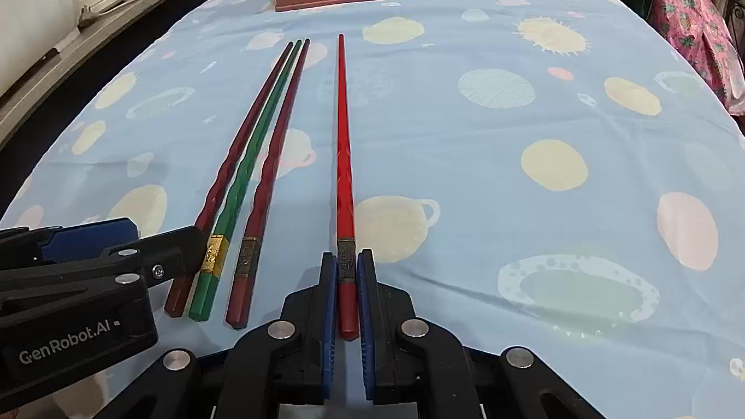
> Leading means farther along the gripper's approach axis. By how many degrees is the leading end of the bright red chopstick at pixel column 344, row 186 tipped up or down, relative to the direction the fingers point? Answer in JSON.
{"direction": "up", "degrees": 31}
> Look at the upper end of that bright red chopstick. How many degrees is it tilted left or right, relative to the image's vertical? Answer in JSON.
{"direction": "left", "degrees": 1}
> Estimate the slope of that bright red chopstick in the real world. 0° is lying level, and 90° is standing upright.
2°
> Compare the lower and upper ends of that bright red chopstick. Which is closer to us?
Lower
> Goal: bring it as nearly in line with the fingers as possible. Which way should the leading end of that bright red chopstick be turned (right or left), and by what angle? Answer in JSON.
{"turn": "right", "degrees": 2}
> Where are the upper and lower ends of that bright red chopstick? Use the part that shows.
column 340, row 34 and column 348, row 339
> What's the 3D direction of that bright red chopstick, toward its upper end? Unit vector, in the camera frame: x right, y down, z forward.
[-0.07, -0.78, 0.63]
